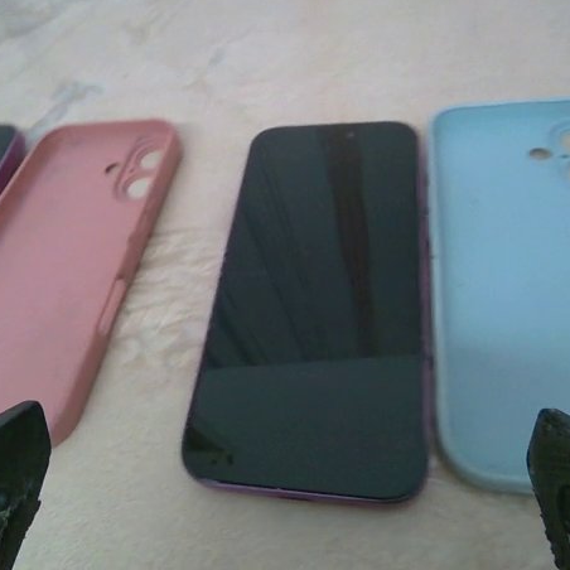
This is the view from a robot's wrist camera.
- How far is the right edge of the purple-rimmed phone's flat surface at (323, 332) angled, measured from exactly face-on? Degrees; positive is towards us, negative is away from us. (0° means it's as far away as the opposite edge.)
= 7
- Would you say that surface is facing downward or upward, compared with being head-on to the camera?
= up
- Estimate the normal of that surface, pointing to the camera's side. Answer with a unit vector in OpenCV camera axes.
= [-0.17, -0.52, -0.84]
